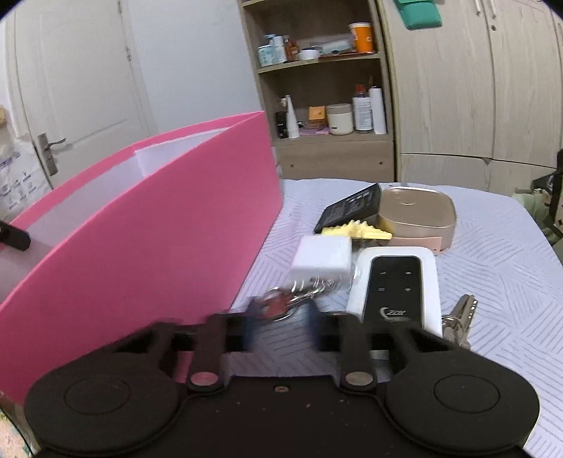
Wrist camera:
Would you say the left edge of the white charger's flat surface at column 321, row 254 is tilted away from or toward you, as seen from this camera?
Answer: away
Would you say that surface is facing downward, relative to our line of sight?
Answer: no
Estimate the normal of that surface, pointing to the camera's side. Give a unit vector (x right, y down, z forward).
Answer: x=-0.30, y=-0.88, z=-0.38
